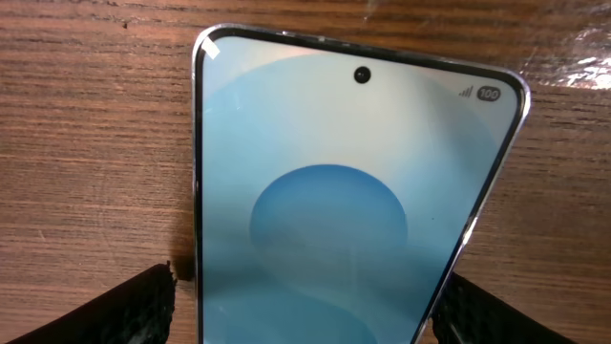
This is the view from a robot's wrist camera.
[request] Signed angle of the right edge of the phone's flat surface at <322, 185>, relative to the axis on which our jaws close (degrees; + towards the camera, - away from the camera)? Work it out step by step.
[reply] Normal (right, down, forward): [-0.04, 0.39, -0.92]
Line between the fingertips: [1.00, 0.01, 0.00]
Result: 2
